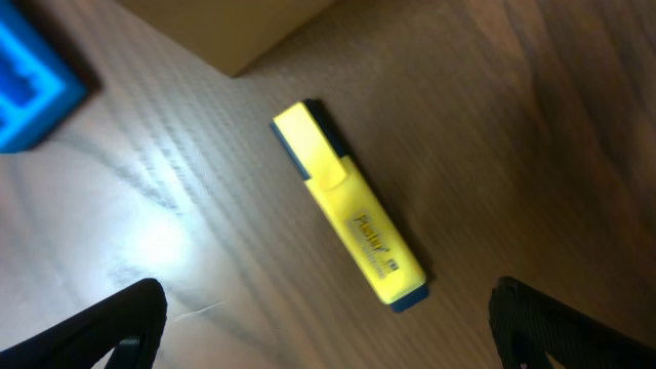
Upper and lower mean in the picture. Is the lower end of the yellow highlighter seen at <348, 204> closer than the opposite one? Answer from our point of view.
No

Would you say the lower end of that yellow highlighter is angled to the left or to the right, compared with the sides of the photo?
Right

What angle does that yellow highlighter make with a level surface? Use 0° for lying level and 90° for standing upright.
1°

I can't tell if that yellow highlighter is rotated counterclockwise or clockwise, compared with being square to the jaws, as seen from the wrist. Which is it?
CCW

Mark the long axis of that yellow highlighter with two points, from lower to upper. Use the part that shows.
<411, 306> and <287, 109>

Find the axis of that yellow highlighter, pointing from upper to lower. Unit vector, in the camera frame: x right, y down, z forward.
[0.53, 0.84, 0.12]

